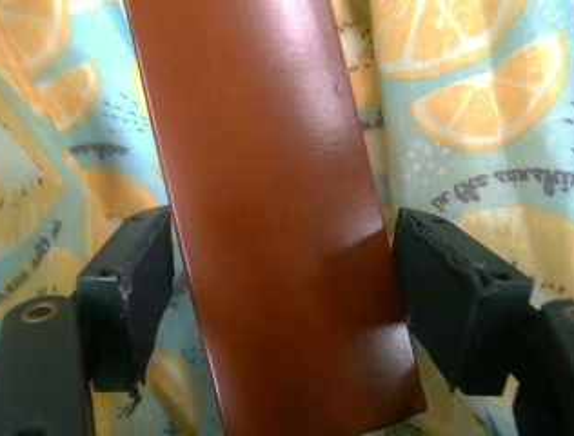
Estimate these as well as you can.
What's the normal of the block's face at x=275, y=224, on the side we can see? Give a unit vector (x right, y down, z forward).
[0.16, -0.01, -0.99]
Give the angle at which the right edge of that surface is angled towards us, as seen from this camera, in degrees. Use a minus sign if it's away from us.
-7
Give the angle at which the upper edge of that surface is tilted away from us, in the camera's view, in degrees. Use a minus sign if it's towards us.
0
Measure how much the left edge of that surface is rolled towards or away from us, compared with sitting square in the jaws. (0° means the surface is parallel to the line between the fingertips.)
towards by 2°
